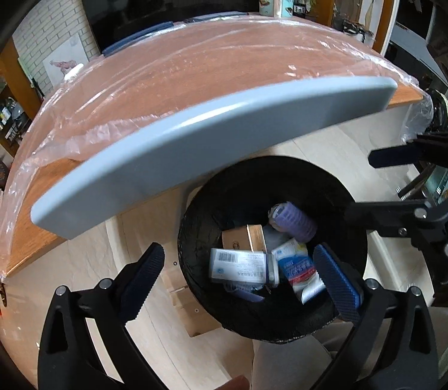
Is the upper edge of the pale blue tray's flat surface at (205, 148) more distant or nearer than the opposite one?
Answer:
Nearer.
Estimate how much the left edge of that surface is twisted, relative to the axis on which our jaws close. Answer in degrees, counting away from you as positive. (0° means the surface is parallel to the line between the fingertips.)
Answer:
-25
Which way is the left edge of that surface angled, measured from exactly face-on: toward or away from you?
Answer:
Toward.
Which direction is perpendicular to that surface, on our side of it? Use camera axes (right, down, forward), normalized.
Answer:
[0.39, 0.79, -0.47]
